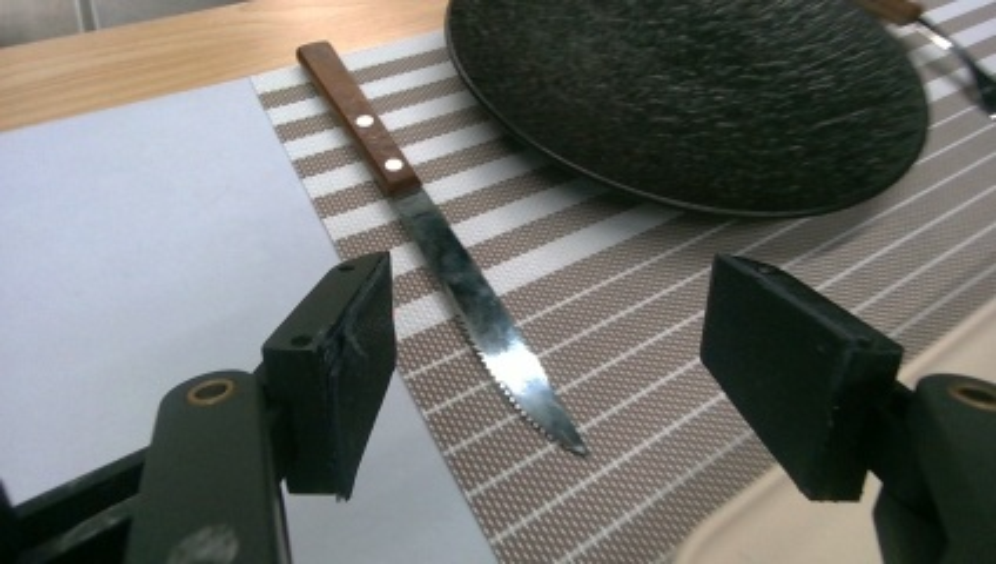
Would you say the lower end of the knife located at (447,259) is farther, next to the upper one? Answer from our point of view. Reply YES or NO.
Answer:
NO
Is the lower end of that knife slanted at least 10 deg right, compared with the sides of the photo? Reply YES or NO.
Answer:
YES
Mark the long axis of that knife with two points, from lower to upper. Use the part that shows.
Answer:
(574,460) and (311,41)
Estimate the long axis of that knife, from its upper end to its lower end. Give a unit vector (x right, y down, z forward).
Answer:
x=0.51, y=0.78, z=-0.37
